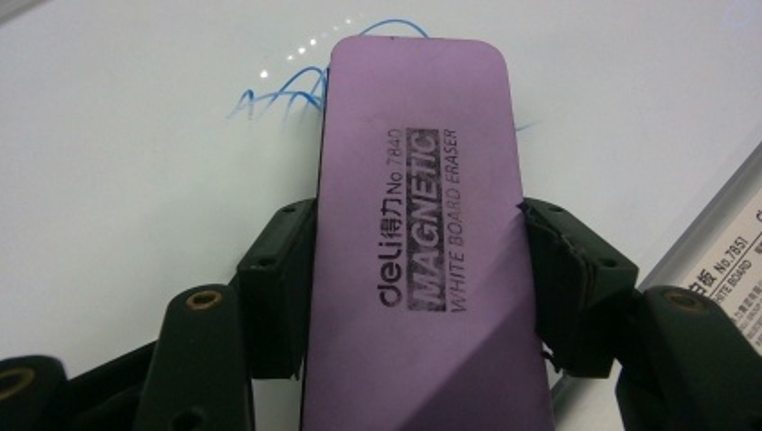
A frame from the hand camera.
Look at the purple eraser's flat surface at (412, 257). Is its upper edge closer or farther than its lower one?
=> Farther
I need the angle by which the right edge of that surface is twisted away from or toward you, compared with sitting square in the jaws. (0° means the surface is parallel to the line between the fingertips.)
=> 2 degrees away from me
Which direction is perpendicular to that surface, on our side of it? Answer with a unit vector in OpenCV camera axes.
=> x=0.03, y=-0.36, z=-0.93
